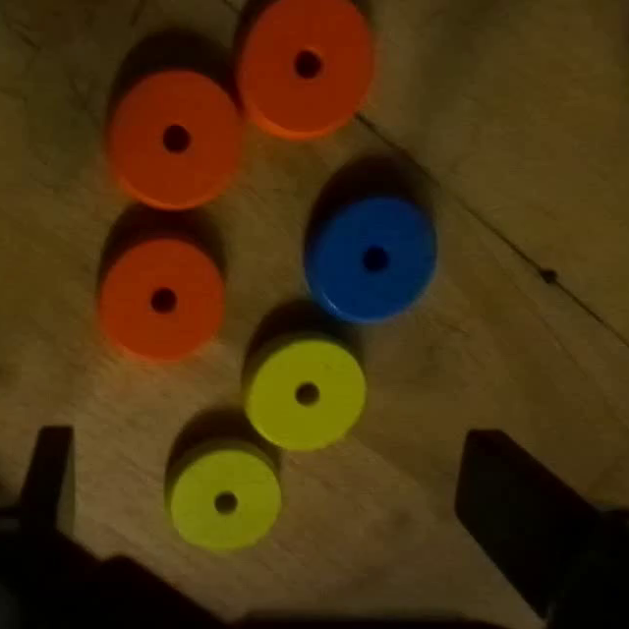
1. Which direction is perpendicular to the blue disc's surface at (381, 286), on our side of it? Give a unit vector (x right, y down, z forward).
(0.27, 0.24, -0.93)
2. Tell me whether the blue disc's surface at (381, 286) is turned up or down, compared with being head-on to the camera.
down
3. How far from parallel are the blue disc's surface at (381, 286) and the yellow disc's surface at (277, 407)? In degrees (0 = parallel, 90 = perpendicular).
2°
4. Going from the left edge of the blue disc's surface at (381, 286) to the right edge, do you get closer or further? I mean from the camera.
further
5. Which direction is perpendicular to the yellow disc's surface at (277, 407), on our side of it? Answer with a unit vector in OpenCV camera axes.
(0.29, 0.26, -0.92)
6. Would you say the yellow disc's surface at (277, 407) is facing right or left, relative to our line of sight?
right
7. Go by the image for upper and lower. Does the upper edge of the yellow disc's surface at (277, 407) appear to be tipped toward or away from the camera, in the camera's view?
toward the camera
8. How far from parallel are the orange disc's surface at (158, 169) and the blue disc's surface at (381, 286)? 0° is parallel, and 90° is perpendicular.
3°
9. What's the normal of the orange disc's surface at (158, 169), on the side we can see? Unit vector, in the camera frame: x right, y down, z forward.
(0.32, 0.24, -0.91)
